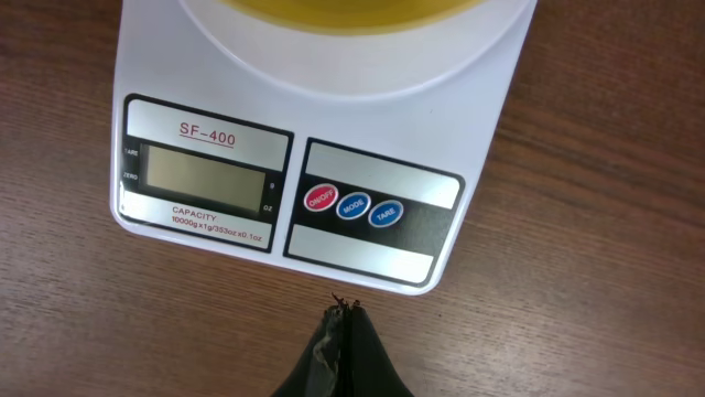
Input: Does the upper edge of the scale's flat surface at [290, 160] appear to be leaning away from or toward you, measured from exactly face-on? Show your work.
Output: Normal (right, down, forward): (-0.01, 0.31, -0.95)
Result: toward
